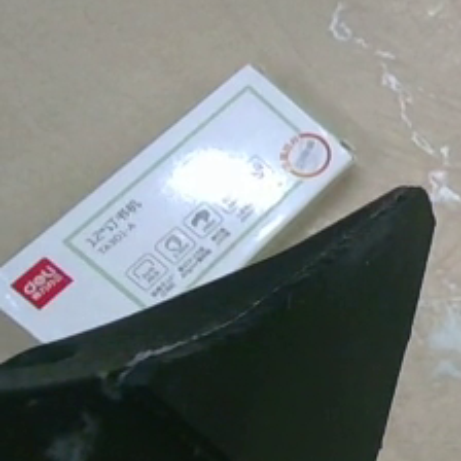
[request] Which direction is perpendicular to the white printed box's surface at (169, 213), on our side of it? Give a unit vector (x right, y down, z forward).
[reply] (-0.11, -0.09, -0.99)
